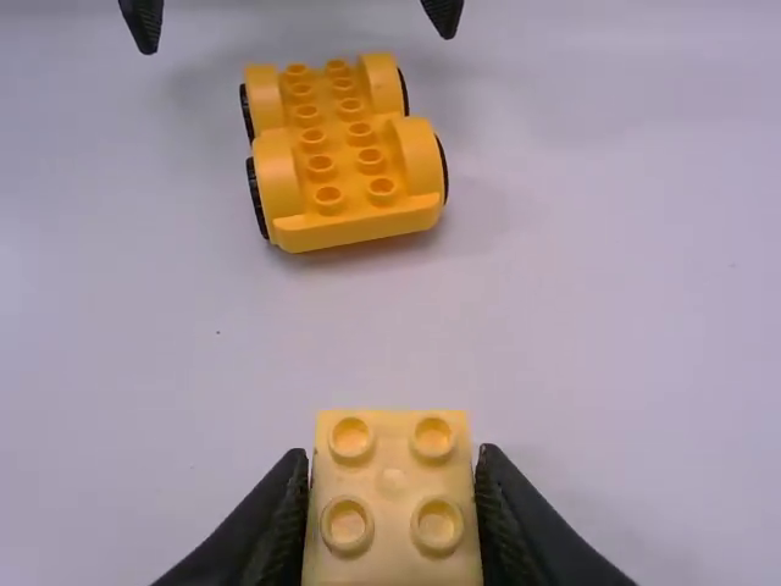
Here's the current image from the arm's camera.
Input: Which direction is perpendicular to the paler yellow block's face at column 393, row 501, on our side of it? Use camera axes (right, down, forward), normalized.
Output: x=0.01, y=-0.65, z=-0.76
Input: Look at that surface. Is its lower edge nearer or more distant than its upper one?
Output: nearer
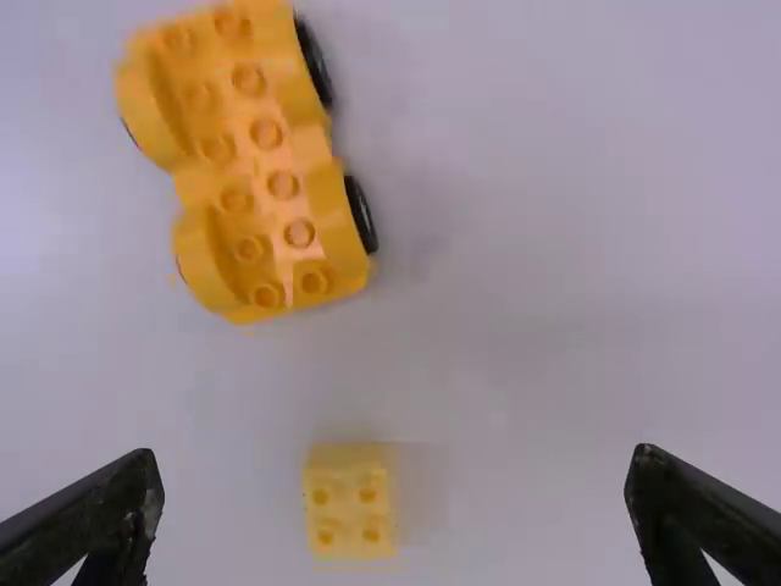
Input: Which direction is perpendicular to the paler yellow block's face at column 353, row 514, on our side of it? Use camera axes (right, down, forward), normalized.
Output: x=-0.03, y=0.10, z=-0.99
